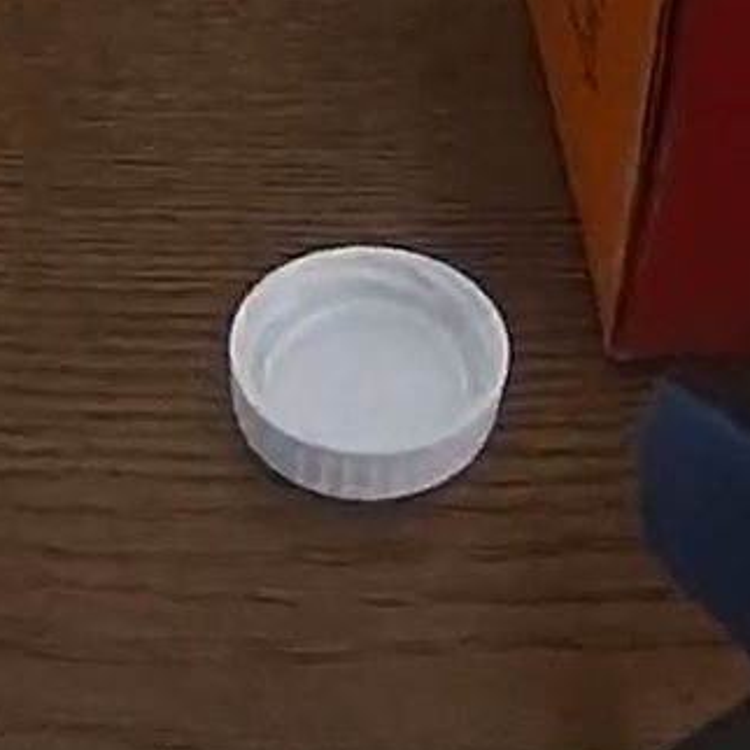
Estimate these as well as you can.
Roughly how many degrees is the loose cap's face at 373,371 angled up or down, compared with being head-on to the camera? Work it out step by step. Normal (right, down, forward): [0.02, -0.64, -0.77]
Result: Up by 40°
